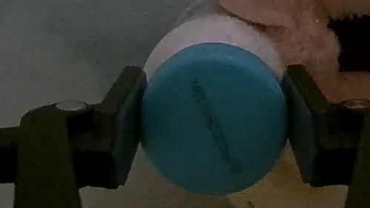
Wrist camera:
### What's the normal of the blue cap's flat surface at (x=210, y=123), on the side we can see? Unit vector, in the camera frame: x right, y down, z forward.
(-0.10, 0.26, -0.96)

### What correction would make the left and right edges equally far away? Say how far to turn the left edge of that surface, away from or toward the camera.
turn it 3° toward the camera

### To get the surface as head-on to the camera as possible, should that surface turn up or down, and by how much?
turn it 17° up

